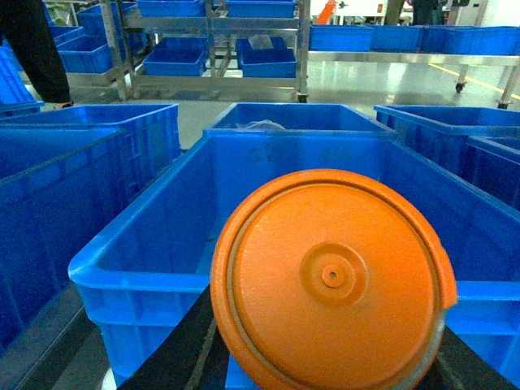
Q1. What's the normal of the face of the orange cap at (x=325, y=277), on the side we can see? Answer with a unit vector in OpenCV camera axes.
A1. (-0.03, -0.17, -0.99)

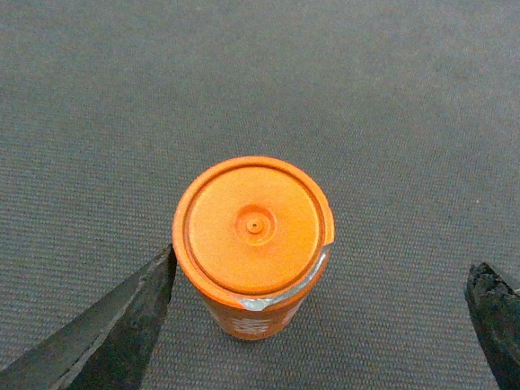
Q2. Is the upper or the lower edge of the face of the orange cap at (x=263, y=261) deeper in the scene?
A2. upper

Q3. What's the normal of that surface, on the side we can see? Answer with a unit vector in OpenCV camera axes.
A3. (0.02, -0.45, -0.89)

